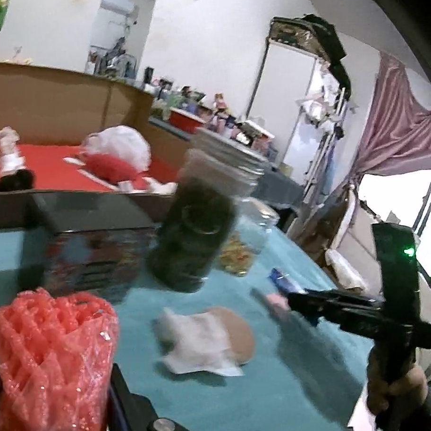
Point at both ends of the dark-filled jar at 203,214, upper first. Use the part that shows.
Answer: 229,138 and 171,288
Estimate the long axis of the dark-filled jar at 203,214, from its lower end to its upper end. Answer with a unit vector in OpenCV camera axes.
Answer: x=0.39, y=-0.88, z=-0.27
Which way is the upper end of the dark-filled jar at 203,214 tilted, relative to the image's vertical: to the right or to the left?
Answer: To the right
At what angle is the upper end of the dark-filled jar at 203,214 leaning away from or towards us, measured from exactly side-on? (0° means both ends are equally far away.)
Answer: Towards us by 18 degrees
